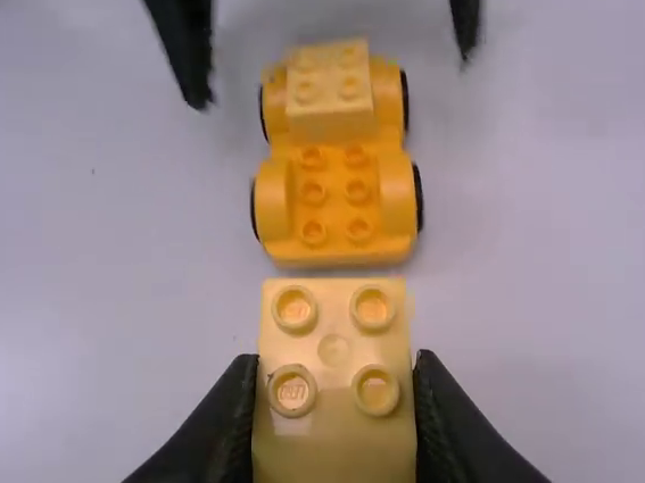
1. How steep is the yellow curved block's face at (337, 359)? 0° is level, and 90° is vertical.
6°.
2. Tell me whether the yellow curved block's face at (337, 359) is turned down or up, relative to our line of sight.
Up.
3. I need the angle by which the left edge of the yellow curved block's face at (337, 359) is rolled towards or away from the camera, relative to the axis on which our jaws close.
0°.
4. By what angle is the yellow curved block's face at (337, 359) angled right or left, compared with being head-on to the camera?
0°.
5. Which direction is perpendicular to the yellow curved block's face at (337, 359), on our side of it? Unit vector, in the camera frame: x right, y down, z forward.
x=-0.04, y=-0.39, z=-0.92
